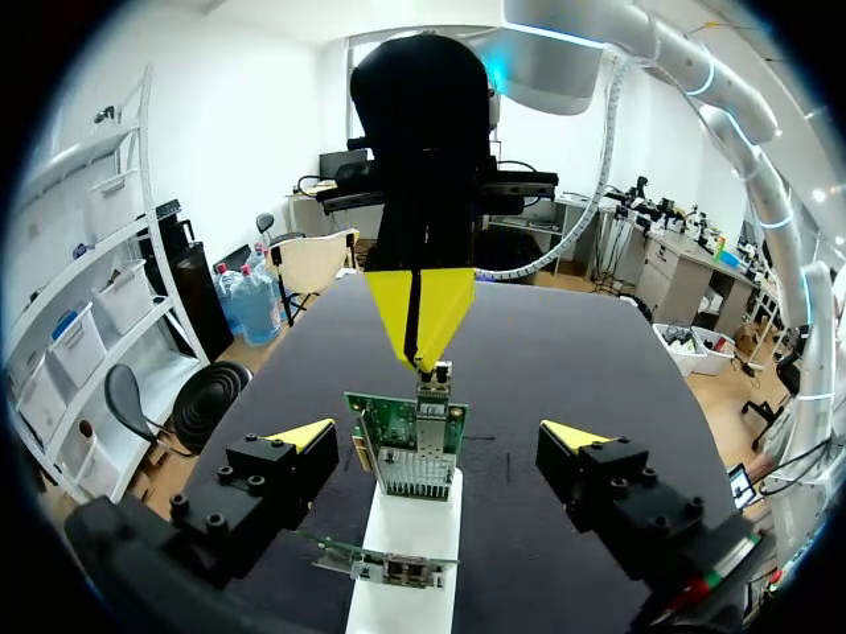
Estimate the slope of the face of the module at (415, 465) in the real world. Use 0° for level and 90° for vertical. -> 90°
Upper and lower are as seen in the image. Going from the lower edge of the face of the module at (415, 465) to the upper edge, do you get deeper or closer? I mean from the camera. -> closer
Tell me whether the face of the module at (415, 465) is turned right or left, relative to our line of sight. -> left
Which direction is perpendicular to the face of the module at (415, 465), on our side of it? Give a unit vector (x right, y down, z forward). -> (-0.10, 0.55, -0.83)
